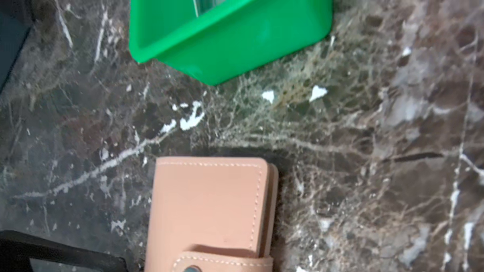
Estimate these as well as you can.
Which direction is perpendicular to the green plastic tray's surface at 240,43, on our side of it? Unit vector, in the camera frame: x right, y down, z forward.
x=0.08, y=0.96, z=-0.26
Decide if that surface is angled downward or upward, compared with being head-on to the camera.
Down.
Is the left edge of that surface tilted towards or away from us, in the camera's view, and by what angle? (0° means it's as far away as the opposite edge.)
Towards by 7°.
